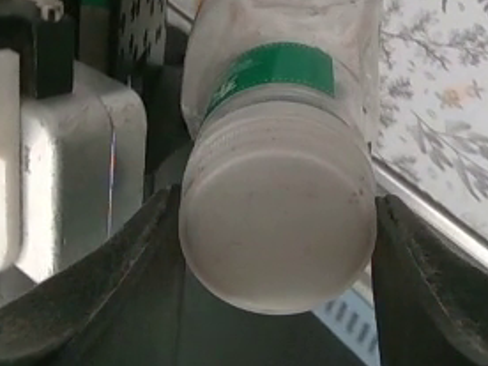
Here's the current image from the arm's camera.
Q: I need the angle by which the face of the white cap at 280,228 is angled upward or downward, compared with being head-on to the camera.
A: down by 26°
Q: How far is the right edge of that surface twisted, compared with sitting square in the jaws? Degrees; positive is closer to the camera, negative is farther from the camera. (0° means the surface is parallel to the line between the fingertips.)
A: -1
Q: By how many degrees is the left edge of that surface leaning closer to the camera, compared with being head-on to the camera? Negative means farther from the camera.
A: 0
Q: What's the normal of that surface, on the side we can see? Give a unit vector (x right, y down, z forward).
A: [-0.05, 0.38, -0.92]
